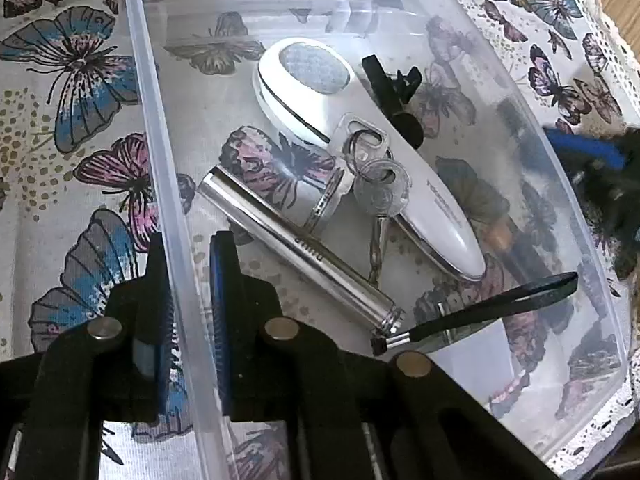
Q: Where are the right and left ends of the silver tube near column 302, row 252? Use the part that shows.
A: column 401, row 324 and column 203, row 178
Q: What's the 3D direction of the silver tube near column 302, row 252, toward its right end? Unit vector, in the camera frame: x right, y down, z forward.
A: x=0.80, y=0.59, z=0.08
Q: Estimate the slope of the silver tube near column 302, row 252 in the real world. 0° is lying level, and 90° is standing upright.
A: 0 degrees
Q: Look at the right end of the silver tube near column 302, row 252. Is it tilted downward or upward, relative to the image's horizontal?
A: downward
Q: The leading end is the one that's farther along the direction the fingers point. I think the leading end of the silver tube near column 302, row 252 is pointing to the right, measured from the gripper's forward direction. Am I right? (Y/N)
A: N
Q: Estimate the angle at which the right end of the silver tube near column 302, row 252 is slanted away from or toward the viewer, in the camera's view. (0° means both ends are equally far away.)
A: away from the viewer by 4 degrees
